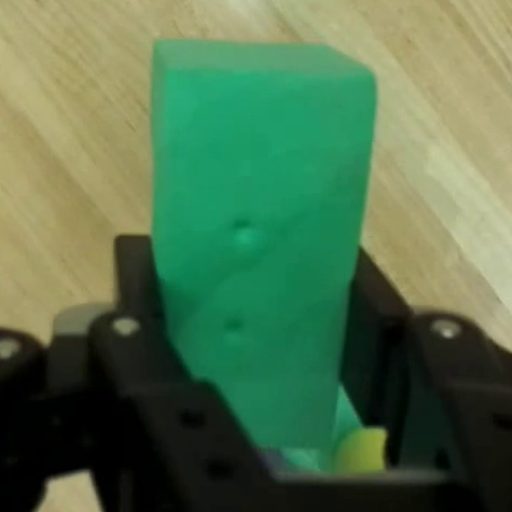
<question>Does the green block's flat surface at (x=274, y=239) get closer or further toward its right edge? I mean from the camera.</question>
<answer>Further.</answer>
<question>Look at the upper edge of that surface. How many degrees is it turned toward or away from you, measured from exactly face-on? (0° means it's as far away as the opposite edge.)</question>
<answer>21° toward.</answer>
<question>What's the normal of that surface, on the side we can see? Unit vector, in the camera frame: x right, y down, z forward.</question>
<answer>x=0.19, y=0.37, z=-0.91</answer>
